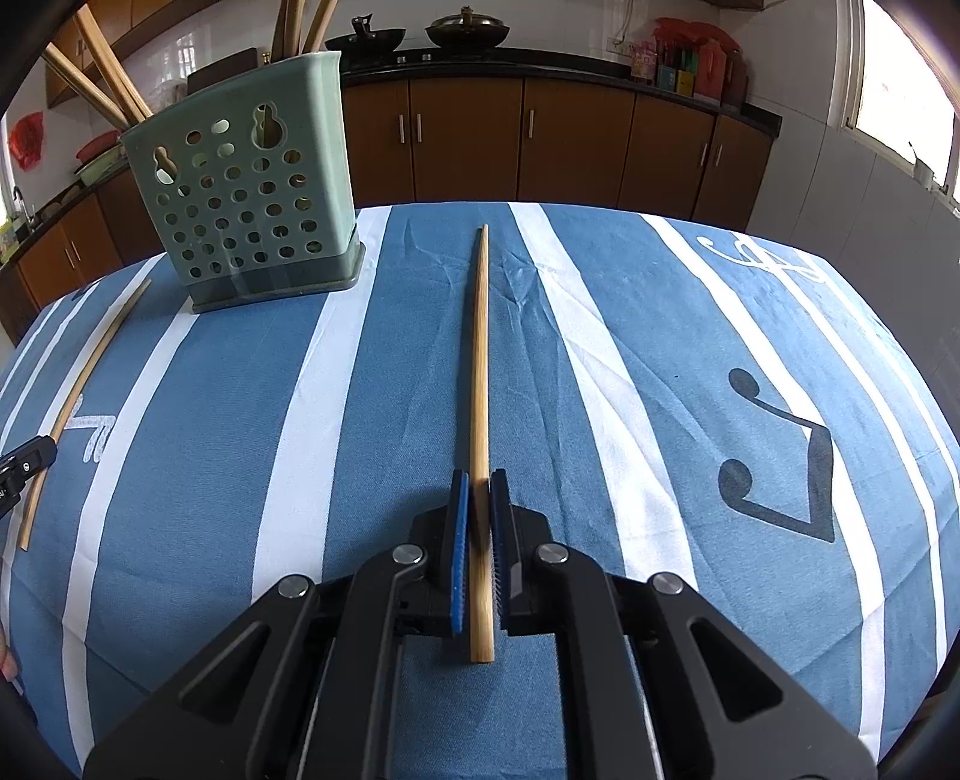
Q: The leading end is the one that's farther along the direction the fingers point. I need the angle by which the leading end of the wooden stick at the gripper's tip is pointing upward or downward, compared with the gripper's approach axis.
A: 34° up.
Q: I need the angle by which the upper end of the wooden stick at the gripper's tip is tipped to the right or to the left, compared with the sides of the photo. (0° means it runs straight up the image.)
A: 0°.
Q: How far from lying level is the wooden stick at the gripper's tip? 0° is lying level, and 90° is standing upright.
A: 1°.
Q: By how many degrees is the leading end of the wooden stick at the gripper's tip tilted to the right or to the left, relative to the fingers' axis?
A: 0°.
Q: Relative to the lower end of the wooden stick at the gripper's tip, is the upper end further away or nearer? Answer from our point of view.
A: Further away.
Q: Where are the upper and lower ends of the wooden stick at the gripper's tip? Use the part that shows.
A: (481, 224) and (479, 662)
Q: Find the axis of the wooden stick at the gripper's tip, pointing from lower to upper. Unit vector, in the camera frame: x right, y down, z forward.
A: (0.00, -0.75, 0.66)
